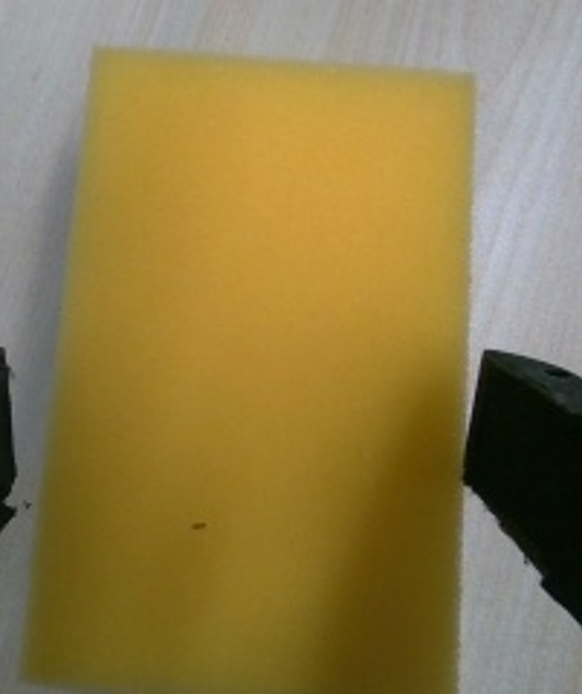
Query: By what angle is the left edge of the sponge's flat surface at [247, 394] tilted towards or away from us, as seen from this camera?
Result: 5° towards us.
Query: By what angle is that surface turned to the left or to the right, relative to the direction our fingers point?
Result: 1° to the left.
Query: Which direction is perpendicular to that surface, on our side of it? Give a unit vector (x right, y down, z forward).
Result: (0.15, -0.13, -0.98)
